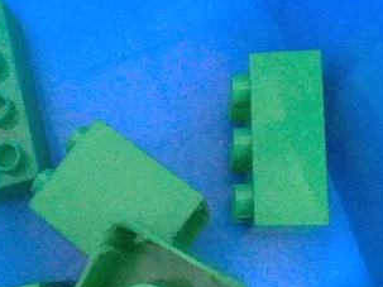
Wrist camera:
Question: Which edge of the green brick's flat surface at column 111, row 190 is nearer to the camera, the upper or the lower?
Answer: Lower.

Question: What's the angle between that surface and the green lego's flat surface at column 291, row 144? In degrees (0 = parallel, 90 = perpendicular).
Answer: 2°.

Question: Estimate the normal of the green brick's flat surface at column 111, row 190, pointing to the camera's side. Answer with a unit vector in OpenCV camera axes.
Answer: [-0.06, -0.26, -0.96]

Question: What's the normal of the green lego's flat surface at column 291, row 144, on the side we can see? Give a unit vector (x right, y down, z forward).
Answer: [-0.02, -0.25, -0.97]

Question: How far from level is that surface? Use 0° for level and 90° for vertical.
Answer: 1°.

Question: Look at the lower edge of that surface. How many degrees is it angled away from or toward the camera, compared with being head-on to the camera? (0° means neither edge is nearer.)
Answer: Toward by 14°.

